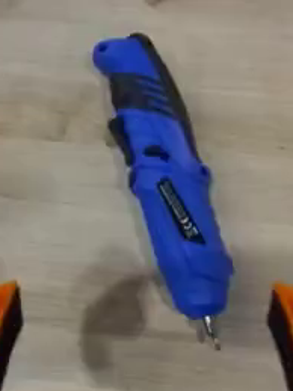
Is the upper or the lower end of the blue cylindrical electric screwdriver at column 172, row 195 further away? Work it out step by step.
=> Ends: upper column 126, row 33; lower column 216, row 348
Axis, lower to upper (right, down, forward): x=-0.27, y=-0.94, z=0.22
Result: Upper
